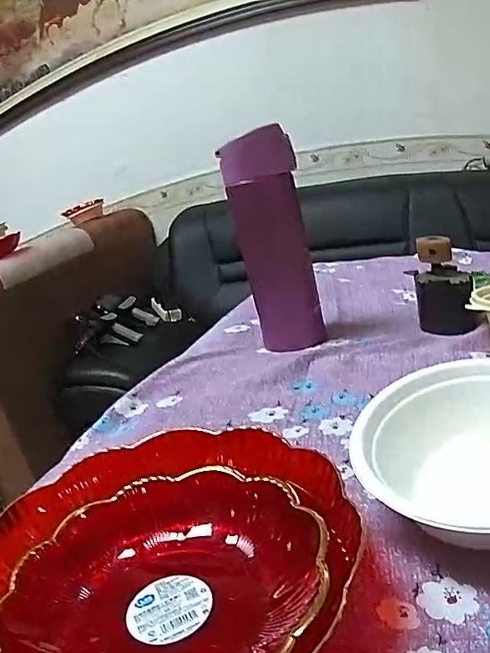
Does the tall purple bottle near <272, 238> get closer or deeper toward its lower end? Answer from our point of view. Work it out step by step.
Ends: lower <293, 350>; upper <247, 128>
Axis, upper to lower (right, down, forward): x=0.21, y=0.93, z=0.30
Result: Deeper
